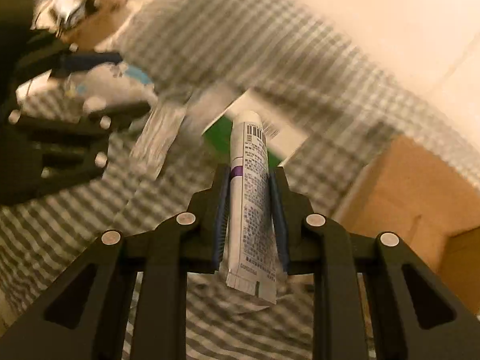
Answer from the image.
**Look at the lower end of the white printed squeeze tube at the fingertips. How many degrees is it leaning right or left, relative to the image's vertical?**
2° right

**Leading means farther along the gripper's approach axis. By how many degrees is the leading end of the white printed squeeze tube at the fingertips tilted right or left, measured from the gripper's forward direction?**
2° left

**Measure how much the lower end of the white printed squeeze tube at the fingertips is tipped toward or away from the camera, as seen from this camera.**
34° toward the camera

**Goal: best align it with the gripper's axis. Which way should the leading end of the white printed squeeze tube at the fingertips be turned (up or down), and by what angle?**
turn it 23° down

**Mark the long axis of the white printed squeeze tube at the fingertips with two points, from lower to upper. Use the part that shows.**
[255, 304] and [247, 111]

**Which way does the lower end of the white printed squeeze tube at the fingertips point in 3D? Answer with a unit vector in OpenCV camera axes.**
(0.00, 0.82, -0.58)

